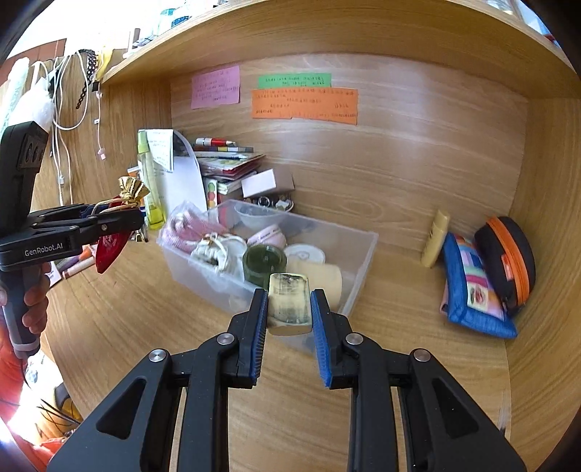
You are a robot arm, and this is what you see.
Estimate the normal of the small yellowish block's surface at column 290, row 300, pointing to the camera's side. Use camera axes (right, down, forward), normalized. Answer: [0.07, -0.78, -0.62]
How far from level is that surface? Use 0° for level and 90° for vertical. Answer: 8°.
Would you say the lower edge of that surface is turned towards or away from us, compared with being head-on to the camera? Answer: Towards.
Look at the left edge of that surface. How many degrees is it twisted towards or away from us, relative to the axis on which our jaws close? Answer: Towards by 3°.
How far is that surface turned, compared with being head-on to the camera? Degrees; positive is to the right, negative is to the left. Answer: 5
